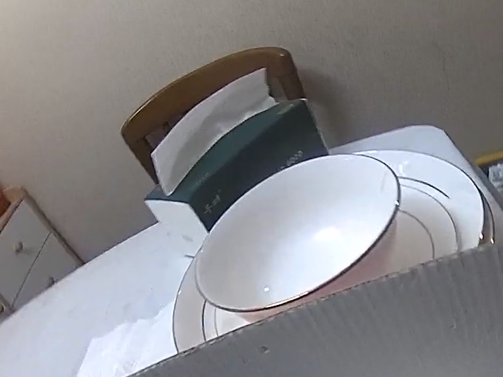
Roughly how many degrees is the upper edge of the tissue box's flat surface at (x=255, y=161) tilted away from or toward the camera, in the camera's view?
Away from the camera by 4°.

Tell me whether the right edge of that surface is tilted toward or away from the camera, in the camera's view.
Away from the camera.

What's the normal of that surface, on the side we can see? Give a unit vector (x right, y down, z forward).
[0.54, -0.03, -0.84]

